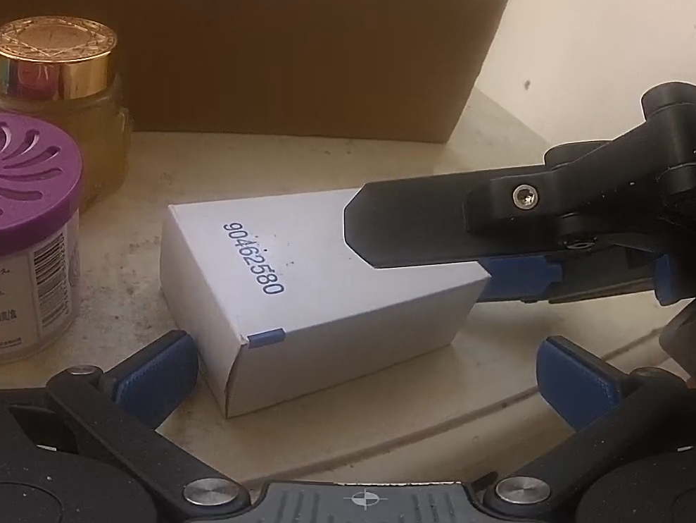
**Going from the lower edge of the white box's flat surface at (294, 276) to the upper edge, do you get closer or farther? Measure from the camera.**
farther

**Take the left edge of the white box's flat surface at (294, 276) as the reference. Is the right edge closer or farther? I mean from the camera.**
farther

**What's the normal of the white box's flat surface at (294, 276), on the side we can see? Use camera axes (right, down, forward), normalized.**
[0.28, -0.73, -0.62]

